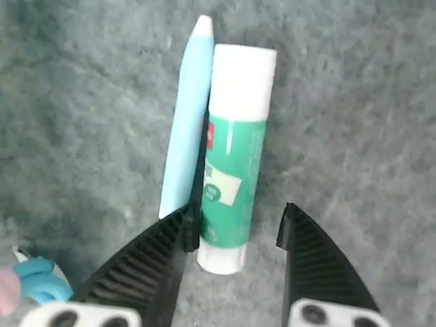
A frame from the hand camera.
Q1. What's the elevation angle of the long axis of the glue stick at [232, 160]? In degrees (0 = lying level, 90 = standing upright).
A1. 2°

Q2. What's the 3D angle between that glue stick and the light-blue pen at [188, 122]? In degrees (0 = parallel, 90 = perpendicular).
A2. 6°

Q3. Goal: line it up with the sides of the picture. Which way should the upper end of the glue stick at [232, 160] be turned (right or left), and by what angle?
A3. Turn it left by 6°

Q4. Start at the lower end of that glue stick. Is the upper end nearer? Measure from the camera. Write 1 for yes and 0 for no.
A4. 1

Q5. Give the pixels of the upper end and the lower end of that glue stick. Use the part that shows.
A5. [245, 45] and [219, 274]

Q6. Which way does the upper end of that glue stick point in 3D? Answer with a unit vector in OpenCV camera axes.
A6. x=0.09, y=-0.94, z=-0.34

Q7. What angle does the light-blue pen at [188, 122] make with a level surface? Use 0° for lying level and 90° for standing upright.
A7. 0°

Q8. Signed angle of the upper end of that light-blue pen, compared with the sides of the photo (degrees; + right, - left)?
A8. 9

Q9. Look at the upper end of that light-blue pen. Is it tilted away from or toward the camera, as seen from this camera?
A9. Toward the camera

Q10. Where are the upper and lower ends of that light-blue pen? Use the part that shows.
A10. [205, 15] and [172, 220]

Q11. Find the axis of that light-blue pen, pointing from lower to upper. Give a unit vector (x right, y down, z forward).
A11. x=0.19, y=-0.93, z=-0.31

